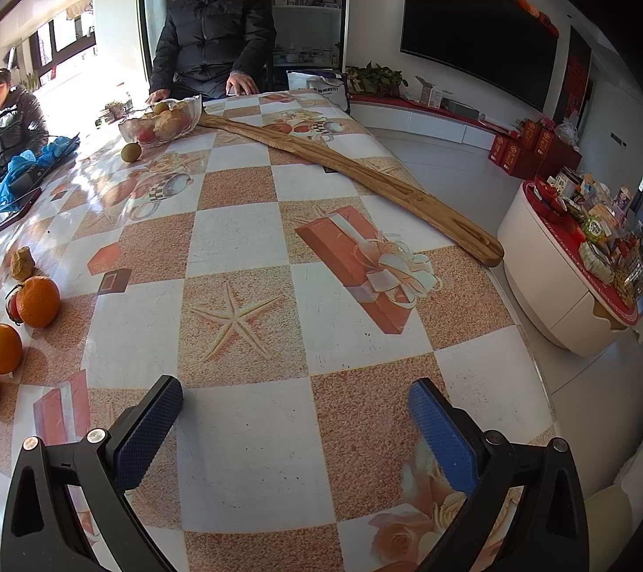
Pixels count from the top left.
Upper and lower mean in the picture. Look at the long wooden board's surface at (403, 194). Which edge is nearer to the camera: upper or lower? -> lower
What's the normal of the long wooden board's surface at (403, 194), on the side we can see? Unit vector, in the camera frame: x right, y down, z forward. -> x=0.03, y=-0.61, z=-0.79
